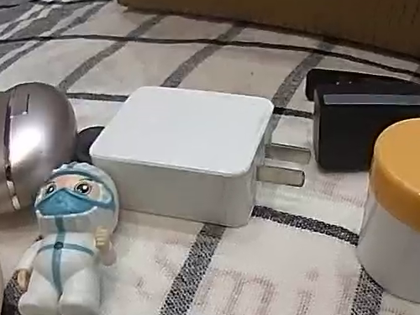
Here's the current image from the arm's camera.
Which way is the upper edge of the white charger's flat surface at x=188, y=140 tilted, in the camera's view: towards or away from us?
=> Away
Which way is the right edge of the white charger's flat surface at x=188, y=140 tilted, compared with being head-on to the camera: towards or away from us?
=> Towards
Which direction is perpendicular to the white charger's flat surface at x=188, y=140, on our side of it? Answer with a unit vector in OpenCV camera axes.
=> (-0.07, -0.77, -0.64)
